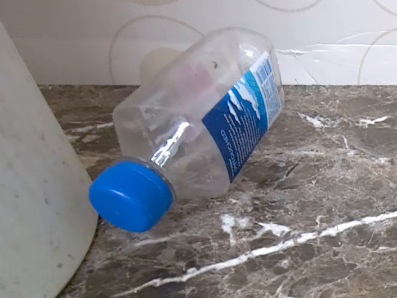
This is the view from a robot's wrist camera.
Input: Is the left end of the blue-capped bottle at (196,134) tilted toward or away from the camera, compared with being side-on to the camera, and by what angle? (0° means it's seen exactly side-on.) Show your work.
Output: Ends: left (99,214); right (283,62)
Axis, right to left (right, down, forward): x=-0.63, y=0.58, z=-0.51
Result: 34° toward.
